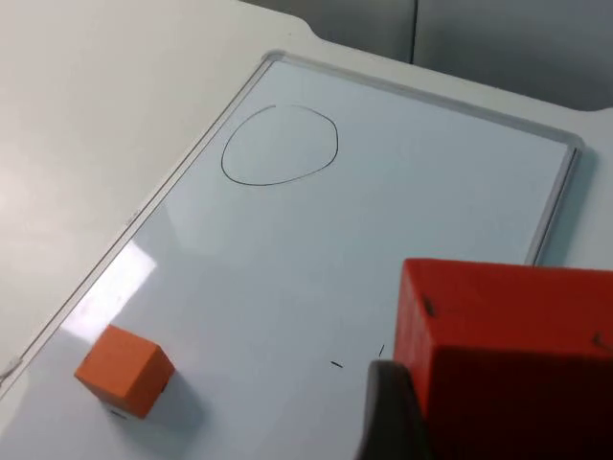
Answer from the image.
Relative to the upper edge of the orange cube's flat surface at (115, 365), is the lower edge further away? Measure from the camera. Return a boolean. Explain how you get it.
Normal (right, down, forward): x=-0.06, y=-0.57, z=-0.82
Result: False
